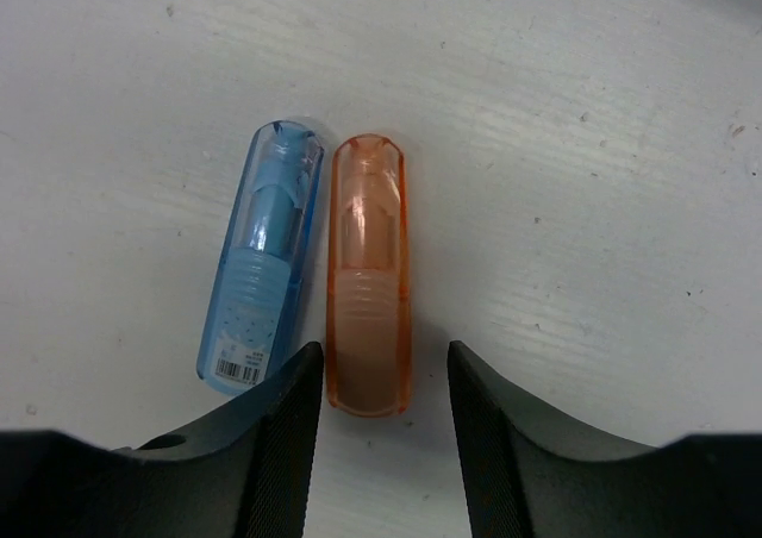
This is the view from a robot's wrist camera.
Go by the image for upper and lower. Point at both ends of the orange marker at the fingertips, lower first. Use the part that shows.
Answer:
(369, 416) and (365, 134)
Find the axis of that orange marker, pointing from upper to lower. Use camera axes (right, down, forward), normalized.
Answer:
x=0.01, y=1.00, z=0.09
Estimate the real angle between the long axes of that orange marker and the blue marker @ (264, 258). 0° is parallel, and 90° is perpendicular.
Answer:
14°
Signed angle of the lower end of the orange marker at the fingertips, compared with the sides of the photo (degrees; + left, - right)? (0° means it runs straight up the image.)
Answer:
-1
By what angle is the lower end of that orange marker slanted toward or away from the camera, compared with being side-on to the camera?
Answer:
away by 7°
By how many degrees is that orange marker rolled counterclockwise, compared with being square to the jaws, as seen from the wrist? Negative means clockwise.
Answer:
0
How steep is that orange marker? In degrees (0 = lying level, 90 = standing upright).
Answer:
9°
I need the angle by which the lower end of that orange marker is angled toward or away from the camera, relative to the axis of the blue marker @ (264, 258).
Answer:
toward by 1°
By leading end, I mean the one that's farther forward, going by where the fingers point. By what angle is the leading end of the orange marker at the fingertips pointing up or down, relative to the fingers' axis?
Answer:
up by 47°
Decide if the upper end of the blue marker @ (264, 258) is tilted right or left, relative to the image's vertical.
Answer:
right
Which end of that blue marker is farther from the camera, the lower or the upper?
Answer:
lower
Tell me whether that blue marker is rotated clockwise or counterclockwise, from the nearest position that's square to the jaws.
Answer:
clockwise
